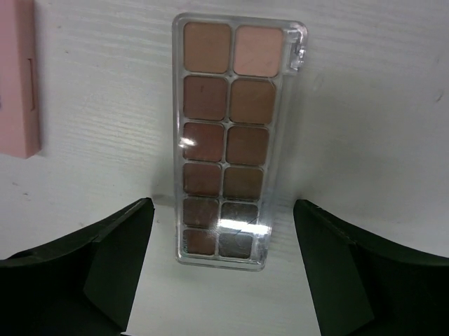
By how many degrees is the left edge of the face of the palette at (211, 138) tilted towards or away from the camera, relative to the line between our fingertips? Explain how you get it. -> Normal (right, down, forward): [-0.01, 0.46, -0.89]
Line between the fingertips: [1.00, -0.01, -0.01]
Result: 0°.
